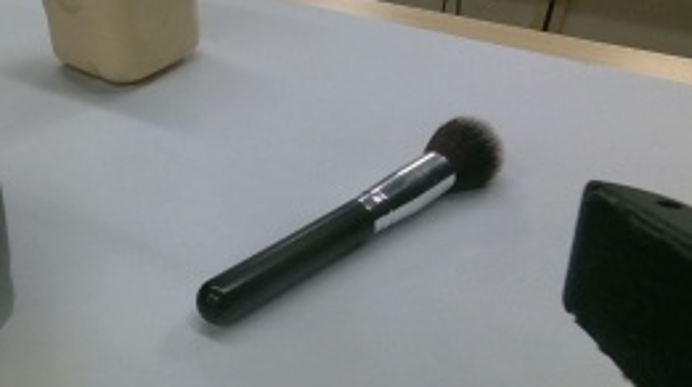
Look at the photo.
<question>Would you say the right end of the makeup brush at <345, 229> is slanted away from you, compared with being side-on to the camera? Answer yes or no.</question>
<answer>Yes.</answer>
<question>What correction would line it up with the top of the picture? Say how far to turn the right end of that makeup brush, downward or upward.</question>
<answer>Turn it 31 deg down.</answer>
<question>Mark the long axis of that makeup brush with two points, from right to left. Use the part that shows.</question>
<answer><496, 137> and <202, 316></answer>
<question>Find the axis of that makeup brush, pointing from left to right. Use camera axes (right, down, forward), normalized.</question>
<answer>[0.70, -0.41, 0.58]</answer>
